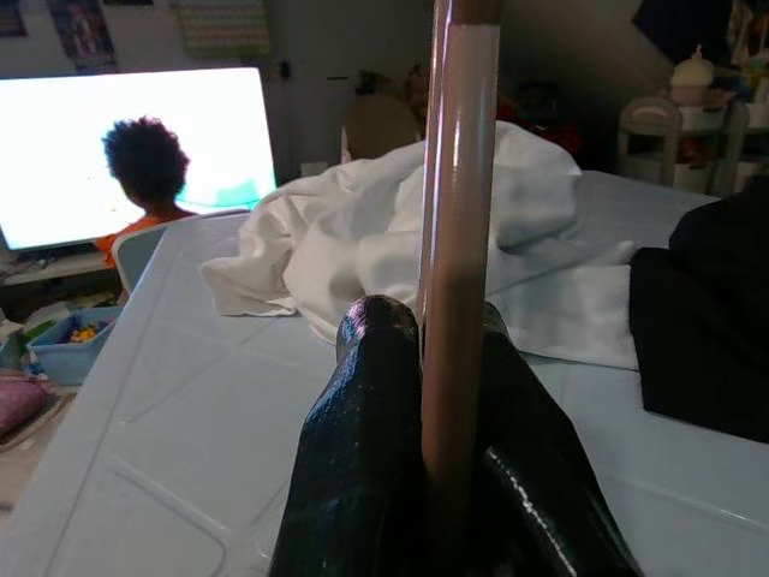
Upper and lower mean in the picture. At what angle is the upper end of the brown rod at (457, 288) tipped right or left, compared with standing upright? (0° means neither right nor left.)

3° right

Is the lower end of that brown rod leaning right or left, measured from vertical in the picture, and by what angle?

3° left

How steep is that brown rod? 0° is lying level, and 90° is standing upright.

66°

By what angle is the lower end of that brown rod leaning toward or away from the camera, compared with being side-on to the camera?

1° toward

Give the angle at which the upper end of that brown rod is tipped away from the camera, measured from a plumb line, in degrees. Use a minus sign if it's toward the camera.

23

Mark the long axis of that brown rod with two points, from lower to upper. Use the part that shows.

(439, 576) and (473, 0)

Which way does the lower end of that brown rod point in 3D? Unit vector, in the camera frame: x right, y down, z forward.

x=-0.06, y=1.00, z=-0.01

